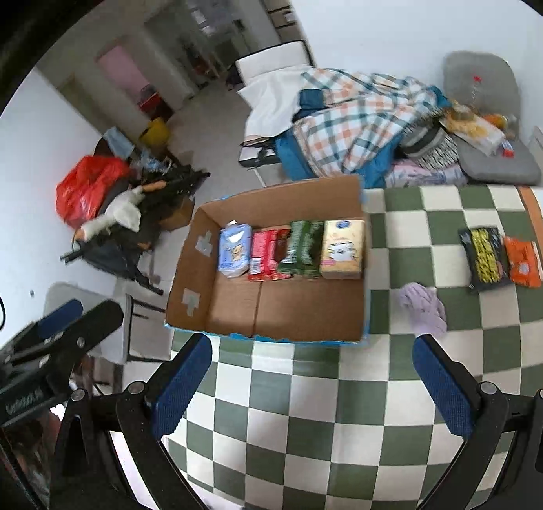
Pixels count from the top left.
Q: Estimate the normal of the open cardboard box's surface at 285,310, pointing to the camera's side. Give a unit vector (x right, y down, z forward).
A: (-0.44, -0.42, -0.80)
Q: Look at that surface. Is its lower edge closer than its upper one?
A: yep
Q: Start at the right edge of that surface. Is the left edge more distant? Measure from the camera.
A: yep
